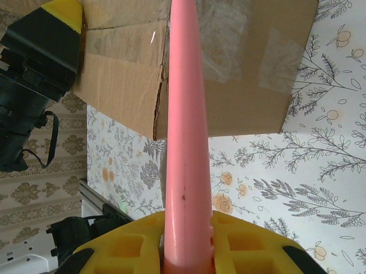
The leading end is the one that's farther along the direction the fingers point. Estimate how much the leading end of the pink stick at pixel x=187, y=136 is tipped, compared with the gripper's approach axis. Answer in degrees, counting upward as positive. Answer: 47
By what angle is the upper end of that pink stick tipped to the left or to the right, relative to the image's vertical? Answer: left by 1°
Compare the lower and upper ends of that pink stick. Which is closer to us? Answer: lower
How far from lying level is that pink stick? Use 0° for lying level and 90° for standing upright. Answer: 14°
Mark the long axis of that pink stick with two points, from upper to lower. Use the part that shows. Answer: x=185, y=0 and x=188, y=273
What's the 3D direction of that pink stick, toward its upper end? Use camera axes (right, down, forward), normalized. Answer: x=-0.01, y=-0.95, z=0.32
